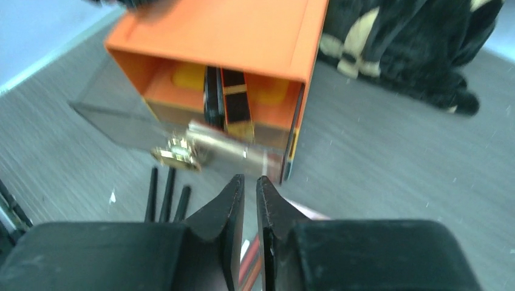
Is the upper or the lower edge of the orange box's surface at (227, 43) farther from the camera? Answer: the upper edge
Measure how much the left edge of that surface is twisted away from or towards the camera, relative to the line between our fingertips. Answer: away from the camera by 3 degrees
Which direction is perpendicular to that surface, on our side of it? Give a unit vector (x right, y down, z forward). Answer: [-0.03, -0.47, -0.88]
